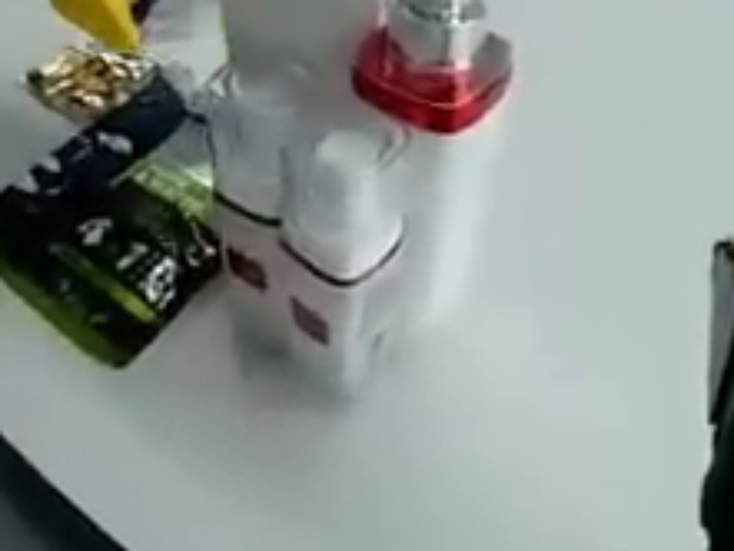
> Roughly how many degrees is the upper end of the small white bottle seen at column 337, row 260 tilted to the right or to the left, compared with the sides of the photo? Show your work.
Ends: upper column 339, row 127; lower column 334, row 393
Result: To the right by 1°.
